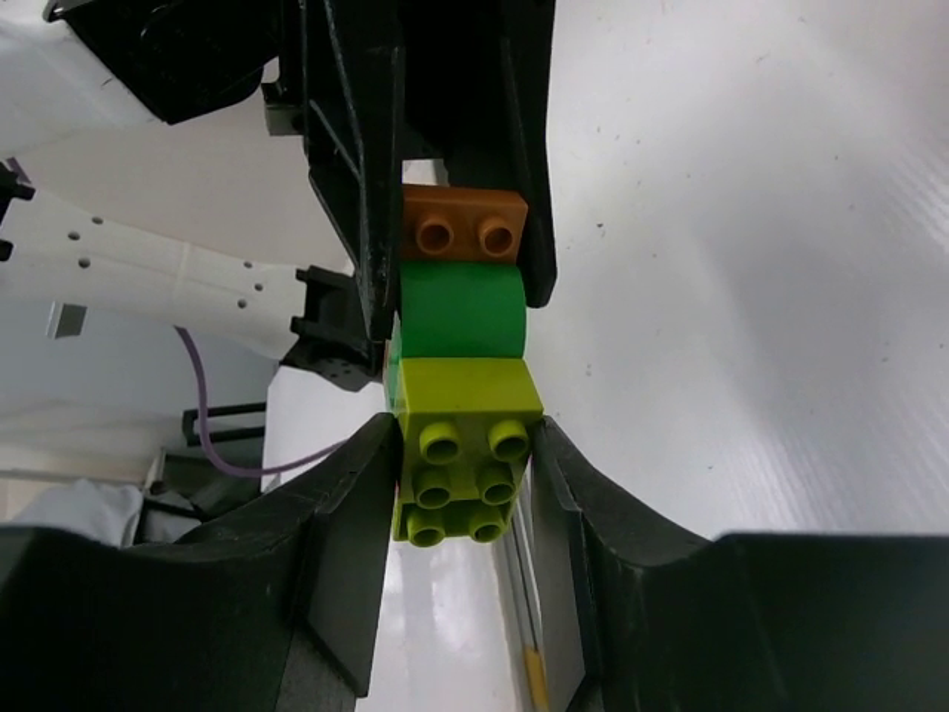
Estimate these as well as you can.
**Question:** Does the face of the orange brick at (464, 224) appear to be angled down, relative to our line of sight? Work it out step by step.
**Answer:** Normal (right, down, forward): [0.27, 0.37, -0.89]
Result: yes

